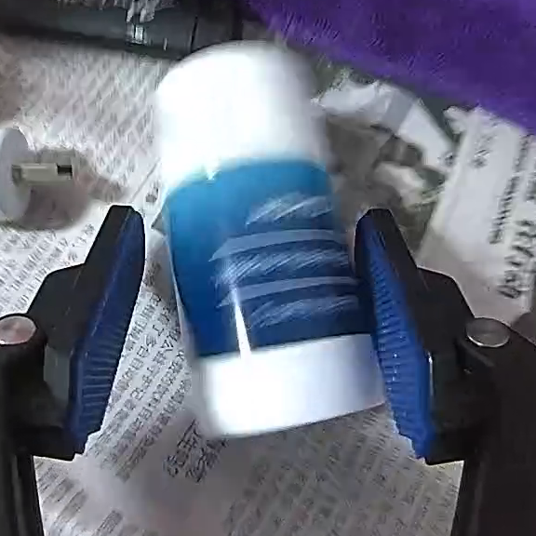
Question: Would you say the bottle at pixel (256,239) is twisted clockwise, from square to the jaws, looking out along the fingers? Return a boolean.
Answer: false

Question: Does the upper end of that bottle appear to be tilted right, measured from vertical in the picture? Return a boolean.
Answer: false

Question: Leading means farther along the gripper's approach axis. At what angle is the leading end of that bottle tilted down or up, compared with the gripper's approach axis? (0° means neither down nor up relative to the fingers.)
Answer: 45 deg up

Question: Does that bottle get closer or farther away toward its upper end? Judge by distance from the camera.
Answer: farther away

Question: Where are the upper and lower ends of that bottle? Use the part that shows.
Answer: (222,45) and (290,430)

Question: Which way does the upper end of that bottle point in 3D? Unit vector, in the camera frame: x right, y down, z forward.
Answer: [-0.17, -0.97, 0.17]

